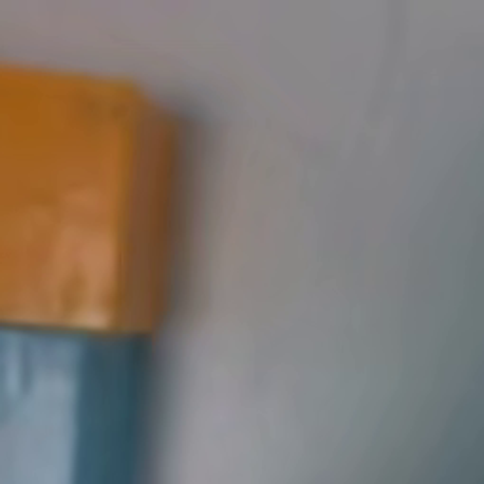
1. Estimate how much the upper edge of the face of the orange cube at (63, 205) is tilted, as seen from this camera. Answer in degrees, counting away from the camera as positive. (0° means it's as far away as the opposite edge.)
8
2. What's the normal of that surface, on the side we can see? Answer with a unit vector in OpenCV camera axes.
[-0.07, -0.11, -0.99]
